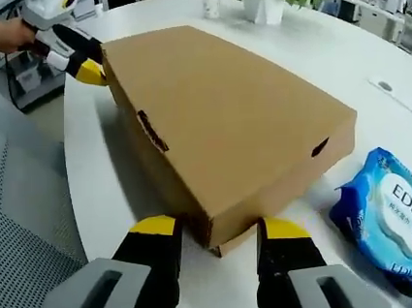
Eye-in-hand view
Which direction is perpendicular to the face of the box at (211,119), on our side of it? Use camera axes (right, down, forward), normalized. x=-0.03, y=-0.64, z=-0.77
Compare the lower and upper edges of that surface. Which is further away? upper
